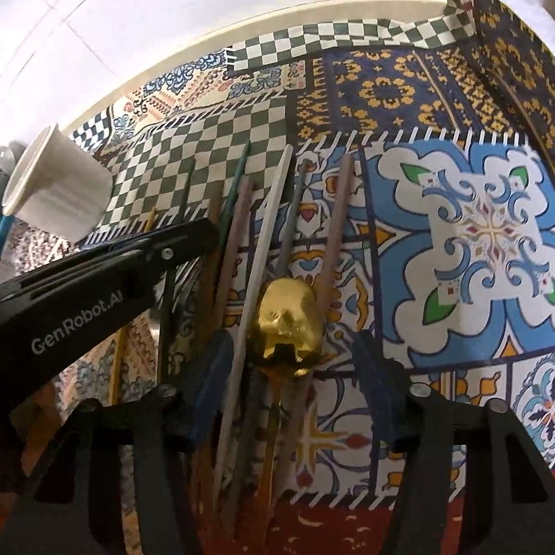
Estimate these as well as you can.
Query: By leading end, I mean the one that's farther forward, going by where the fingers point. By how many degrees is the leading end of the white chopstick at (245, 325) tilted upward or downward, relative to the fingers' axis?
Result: 62° up
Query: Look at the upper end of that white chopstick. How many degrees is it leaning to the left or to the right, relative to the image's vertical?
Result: 12° right
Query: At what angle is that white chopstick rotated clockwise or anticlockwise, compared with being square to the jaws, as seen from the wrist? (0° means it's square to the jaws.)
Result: 12° clockwise
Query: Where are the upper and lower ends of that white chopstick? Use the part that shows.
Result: (288, 144) and (213, 504)
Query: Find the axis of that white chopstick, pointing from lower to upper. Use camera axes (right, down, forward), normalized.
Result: (0.20, -0.96, 0.18)
